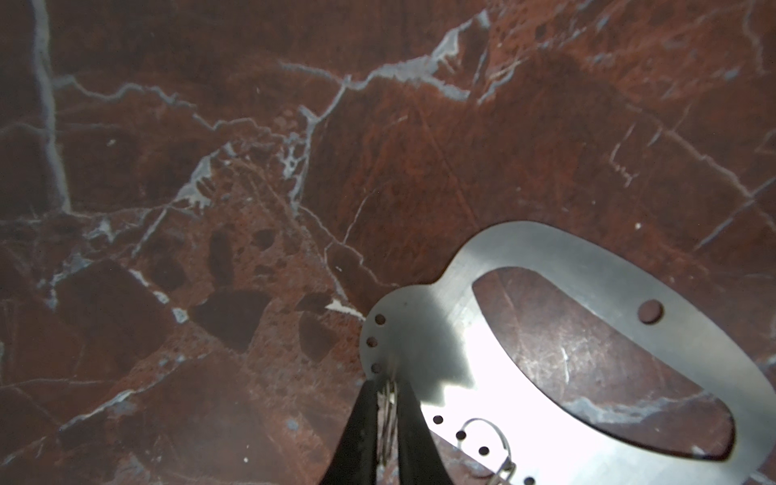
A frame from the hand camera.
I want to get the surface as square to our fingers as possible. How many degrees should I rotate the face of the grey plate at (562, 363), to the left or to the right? Turn it right by 6°.
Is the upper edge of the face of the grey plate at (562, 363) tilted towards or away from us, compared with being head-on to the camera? Towards.
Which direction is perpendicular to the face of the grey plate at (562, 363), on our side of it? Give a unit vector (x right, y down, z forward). (-0.08, 0.15, -0.99)
